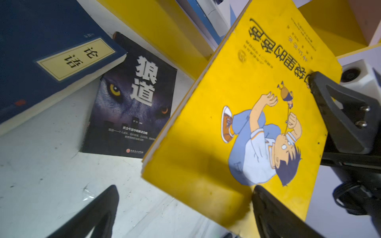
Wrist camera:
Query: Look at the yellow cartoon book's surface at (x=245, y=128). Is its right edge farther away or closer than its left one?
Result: farther away
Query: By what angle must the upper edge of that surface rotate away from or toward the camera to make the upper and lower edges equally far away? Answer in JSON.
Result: {"turn": "toward", "degrees": 4}
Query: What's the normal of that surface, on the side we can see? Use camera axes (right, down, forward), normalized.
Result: [0.40, -0.10, -0.91]
